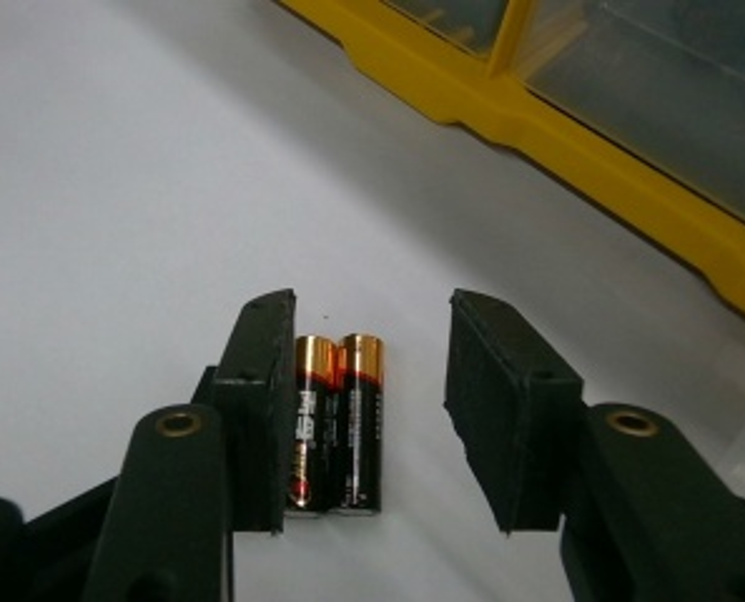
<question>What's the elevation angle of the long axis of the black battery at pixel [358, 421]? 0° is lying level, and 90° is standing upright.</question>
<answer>0 degrees.</answer>
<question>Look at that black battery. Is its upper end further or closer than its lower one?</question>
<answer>Further.</answer>
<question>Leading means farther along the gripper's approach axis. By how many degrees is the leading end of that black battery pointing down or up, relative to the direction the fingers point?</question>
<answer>42 degrees up.</answer>
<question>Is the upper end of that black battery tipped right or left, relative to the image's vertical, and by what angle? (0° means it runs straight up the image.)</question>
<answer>3 degrees right.</answer>
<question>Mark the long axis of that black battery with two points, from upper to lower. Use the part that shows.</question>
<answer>[363, 335] and [353, 513]</answer>
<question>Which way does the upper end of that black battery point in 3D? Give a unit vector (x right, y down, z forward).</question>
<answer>(0.04, -0.86, 0.50)</answer>
